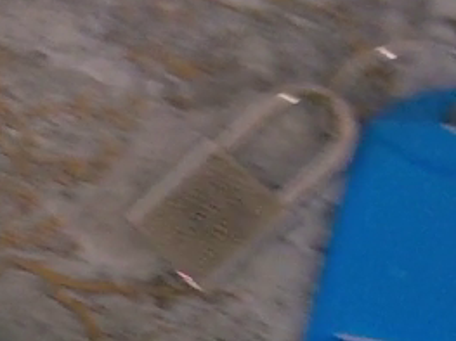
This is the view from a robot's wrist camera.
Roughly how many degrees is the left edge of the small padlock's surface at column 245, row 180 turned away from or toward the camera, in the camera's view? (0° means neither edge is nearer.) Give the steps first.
Normal (right, down, forward): [0.04, -0.06, -1.00]
Result: toward the camera by 3 degrees
